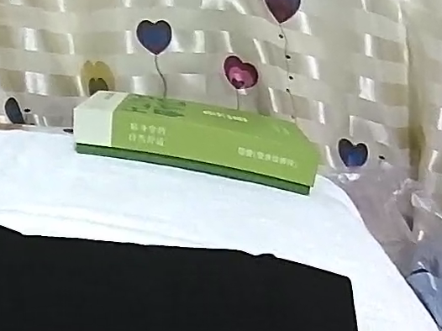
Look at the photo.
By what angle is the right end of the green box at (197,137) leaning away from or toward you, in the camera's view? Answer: 2° away
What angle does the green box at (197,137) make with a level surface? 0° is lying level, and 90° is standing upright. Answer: 0°
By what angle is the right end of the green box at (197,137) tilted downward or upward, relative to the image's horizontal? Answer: 11° down
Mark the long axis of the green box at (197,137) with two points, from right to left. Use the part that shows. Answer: (319,166) and (73,119)
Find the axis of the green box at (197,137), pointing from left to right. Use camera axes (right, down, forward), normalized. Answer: x=0.98, y=0.17, z=0.08
